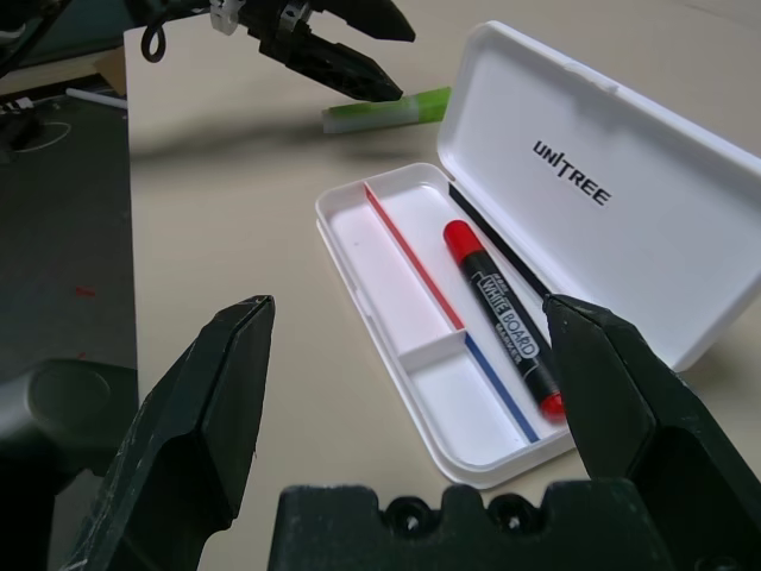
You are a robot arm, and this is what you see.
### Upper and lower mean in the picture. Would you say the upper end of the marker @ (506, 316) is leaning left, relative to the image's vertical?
yep

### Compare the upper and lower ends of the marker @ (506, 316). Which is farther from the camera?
upper

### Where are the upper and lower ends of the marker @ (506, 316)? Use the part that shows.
(451, 221) and (565, 418)

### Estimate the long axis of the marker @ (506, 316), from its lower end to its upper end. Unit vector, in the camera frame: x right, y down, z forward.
[-0.25, -0.70, 0.67]

